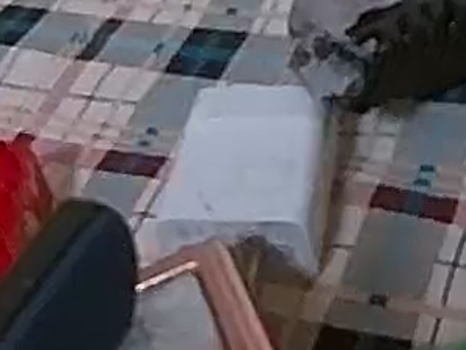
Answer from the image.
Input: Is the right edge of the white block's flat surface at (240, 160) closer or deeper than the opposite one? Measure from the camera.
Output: Closer.
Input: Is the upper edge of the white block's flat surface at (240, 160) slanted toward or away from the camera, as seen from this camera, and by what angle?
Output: 47° away from the camera.
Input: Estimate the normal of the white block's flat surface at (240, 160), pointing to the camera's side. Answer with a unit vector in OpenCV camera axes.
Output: [-0.24, -0.70, -0.67]
